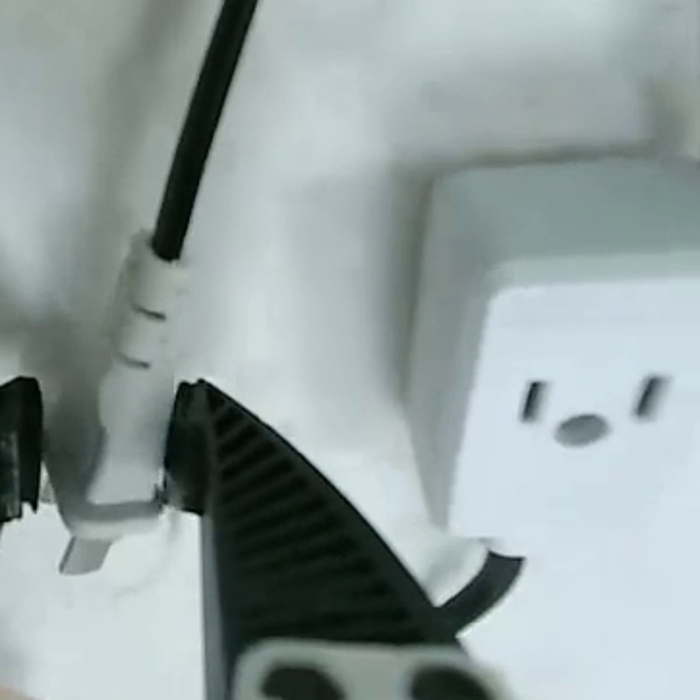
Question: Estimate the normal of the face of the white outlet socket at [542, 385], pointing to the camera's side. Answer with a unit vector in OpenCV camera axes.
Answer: [0.16, 0.68, -0.72]

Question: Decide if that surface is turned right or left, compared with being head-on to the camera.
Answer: right

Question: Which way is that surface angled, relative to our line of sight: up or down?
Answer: down

